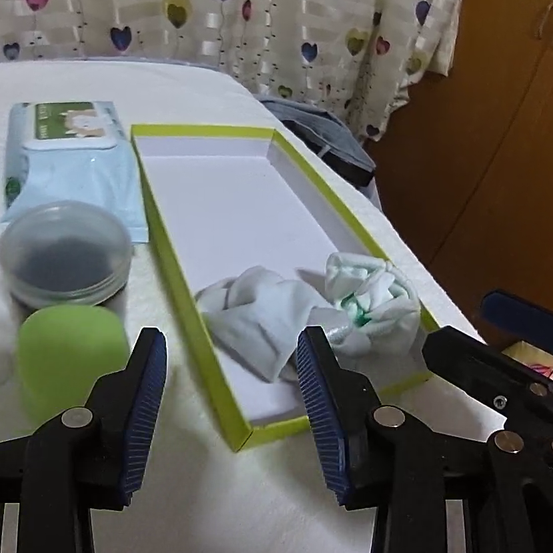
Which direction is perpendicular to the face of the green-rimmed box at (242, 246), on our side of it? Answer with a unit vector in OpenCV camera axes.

[0.31, -0.67, -0.67]

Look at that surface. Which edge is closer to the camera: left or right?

left

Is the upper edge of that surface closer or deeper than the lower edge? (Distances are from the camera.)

deeper

